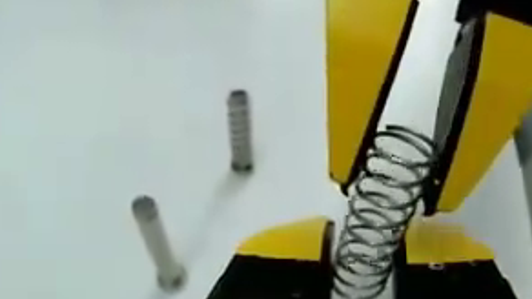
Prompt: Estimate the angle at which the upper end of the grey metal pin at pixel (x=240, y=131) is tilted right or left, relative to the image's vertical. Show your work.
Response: Ends: upper (x=238, y=90); lower (x=243, y=172)
Result: 3° left.

